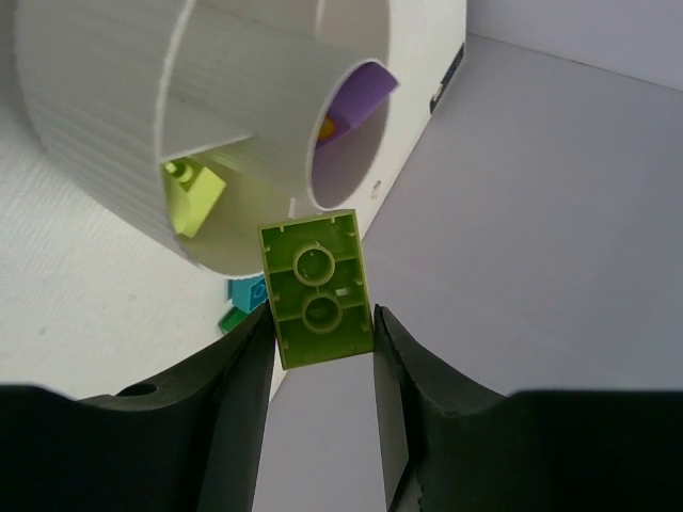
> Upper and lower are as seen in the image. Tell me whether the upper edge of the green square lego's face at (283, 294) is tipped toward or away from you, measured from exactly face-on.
toward
